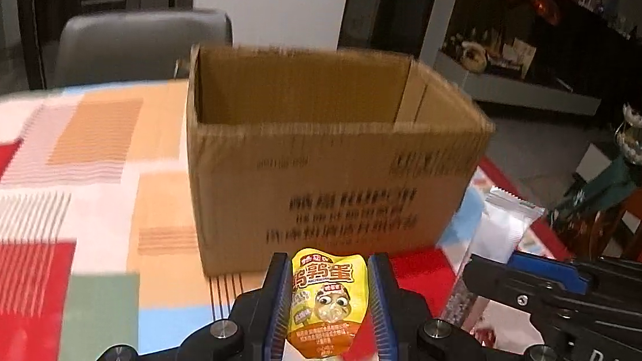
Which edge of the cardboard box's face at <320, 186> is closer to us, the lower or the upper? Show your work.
Normal (right, down, forward): (0.26, 0.66, -0.71)
Result: the upper edge
